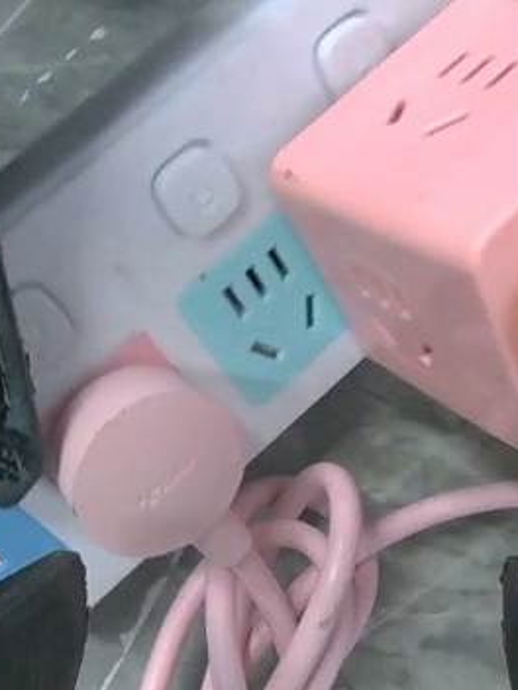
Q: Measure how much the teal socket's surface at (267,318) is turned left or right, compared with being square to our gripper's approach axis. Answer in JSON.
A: {"direction": "right", "degrees": 29}
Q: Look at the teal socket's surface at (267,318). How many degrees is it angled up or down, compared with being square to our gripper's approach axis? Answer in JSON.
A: {"direction": "up", "degrees": 24}
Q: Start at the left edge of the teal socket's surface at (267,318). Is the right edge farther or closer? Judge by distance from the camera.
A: Farther
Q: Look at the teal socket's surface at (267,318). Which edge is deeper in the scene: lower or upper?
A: The lower edge
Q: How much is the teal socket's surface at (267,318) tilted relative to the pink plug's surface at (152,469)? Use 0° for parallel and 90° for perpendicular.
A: 3°
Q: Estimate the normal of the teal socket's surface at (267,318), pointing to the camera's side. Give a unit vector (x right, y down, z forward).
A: x=0.38, y=0.27, z=-0.89
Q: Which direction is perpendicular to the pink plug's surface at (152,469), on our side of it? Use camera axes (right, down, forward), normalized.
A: x=0.38, y=0.22, z=-0.90
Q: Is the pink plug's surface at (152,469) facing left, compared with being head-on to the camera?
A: No
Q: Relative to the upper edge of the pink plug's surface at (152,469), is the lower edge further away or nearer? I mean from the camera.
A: Further away
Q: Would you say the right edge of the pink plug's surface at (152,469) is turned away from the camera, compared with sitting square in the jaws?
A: Yes
